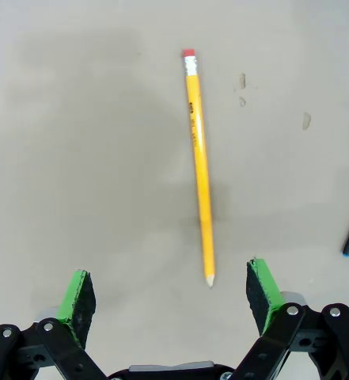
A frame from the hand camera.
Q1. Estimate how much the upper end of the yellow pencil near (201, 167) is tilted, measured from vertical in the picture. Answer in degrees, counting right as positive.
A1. -5

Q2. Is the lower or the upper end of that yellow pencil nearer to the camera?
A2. upper

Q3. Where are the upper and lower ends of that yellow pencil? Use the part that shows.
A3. (188, 49) and (209, 287)

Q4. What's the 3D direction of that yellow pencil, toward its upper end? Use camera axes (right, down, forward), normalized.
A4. [-0.11, -0.94, -0.34]

